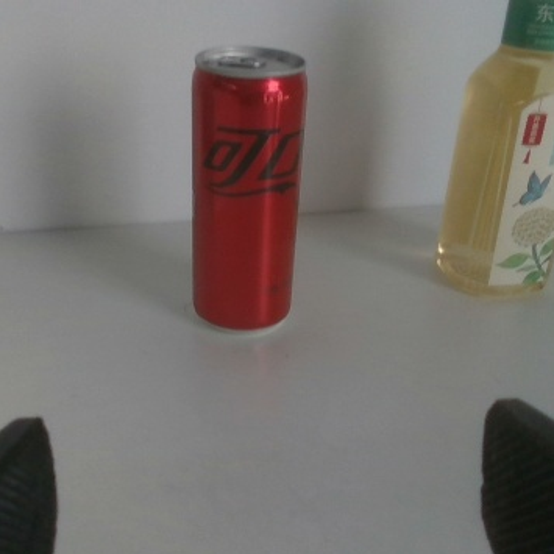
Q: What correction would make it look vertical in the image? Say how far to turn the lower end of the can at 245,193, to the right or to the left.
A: Turn it right by 1°
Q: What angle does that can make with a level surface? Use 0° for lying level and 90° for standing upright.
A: 83°
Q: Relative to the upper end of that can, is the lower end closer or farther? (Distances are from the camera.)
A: Farther
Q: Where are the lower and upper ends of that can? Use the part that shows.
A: 242,330 and 249,48
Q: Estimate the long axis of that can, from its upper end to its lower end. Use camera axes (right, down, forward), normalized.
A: x=-0.05, y=0.82, z=0.58
